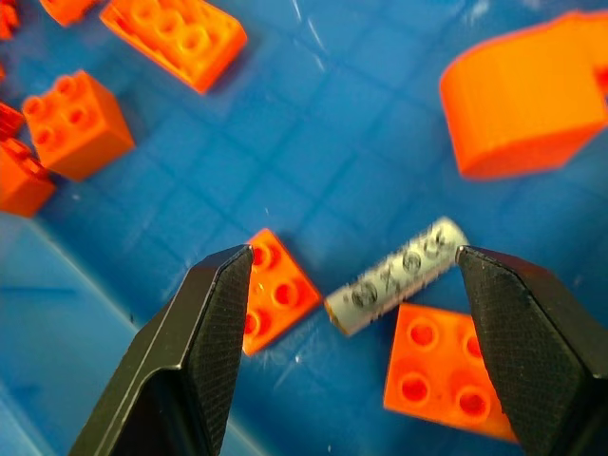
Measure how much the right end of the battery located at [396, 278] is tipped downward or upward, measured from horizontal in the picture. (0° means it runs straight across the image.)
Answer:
37° up
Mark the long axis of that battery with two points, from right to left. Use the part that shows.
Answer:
[460, 229] and [334, 324]
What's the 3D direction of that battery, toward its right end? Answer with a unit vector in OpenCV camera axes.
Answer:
[0.80, -0.60, -0.01]
